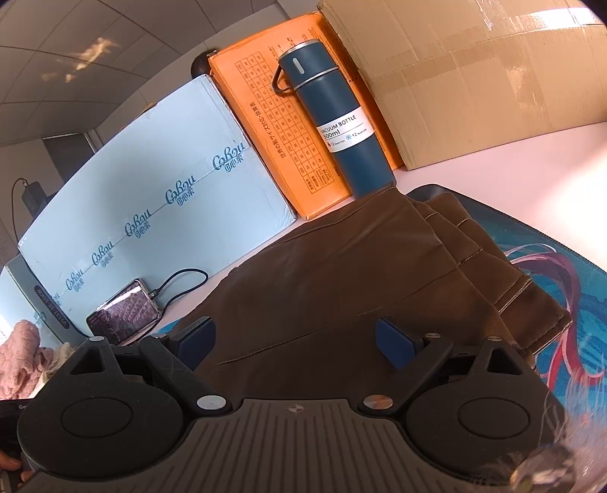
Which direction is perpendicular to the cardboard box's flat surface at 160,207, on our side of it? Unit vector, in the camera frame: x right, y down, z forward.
[0.23, 0.28, -0.93]
